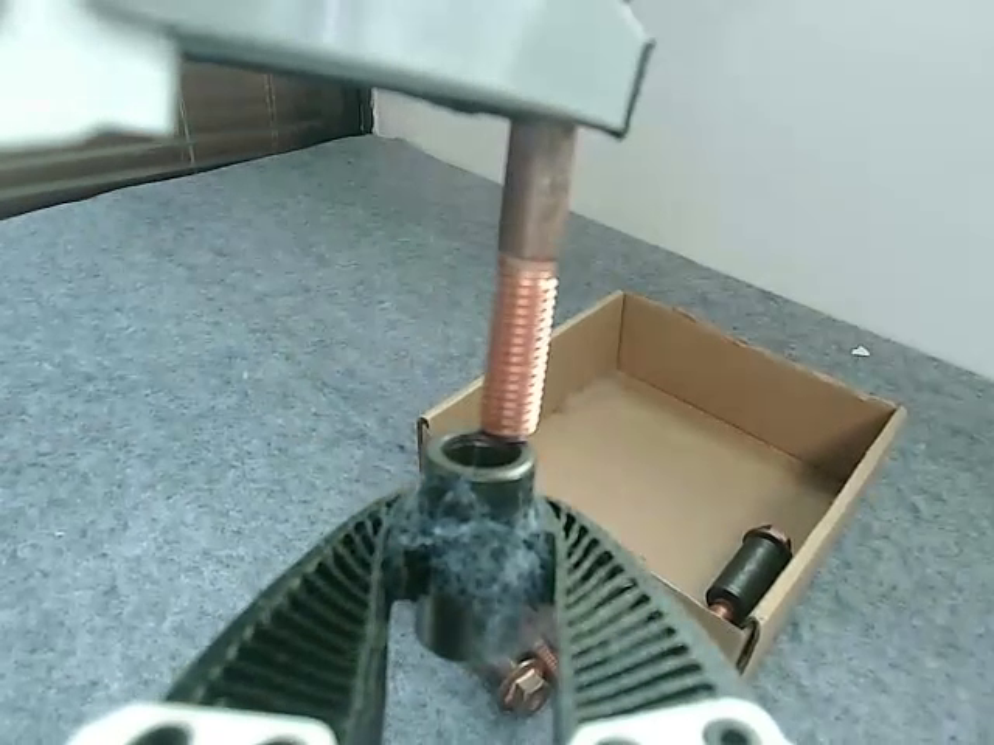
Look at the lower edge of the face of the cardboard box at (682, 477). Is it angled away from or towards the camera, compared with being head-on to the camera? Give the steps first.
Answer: Normal (right, down, forward): [0.03, -0.81, -0.59]
Result: Towards the camera.
